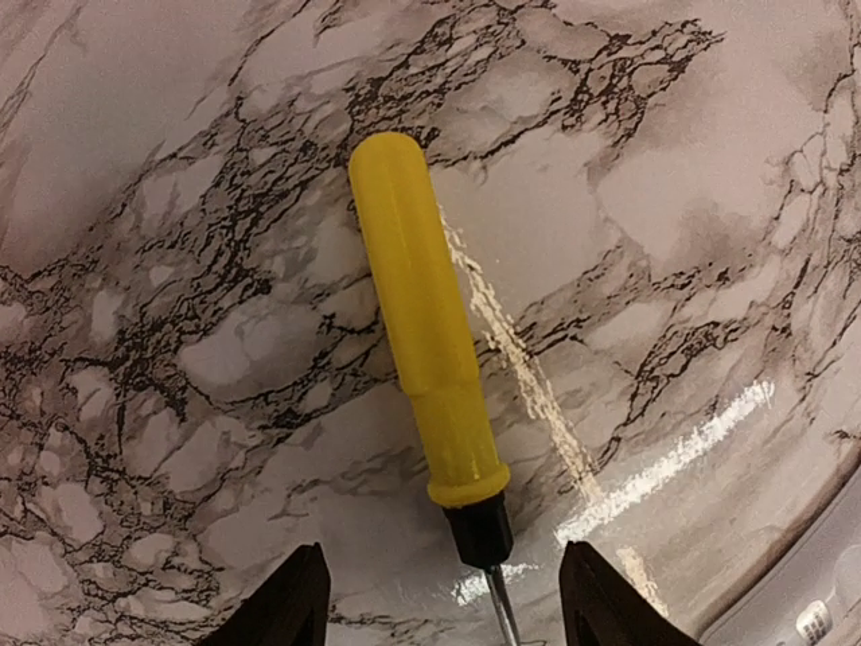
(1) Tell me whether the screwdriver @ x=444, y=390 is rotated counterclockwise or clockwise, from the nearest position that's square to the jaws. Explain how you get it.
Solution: Ends: upper x=374, y=135; lower x=516, y=645
Axis, lower to upper (right, down, forward): (-0.26, -0.96, -0.08)
Fingers: (0.02, -0.39, 0.92)
Result: counterclockwise
